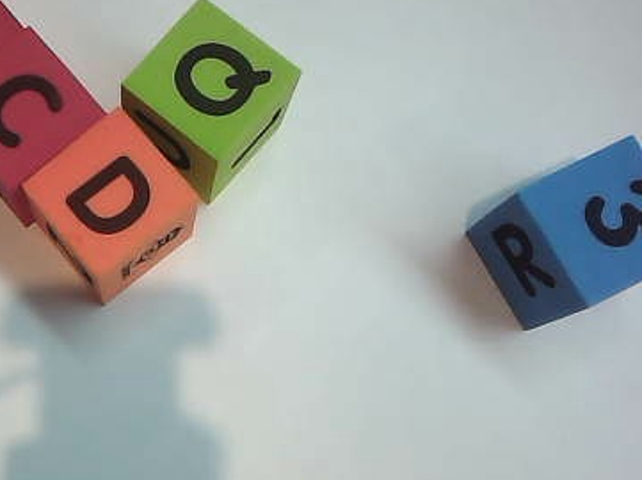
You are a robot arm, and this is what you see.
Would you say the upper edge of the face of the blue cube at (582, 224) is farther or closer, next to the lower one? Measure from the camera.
Farther
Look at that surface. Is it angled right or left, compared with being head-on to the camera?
Right
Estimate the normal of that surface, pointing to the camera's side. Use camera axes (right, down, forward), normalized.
x=0.22, y=-0.28, z=-0.93
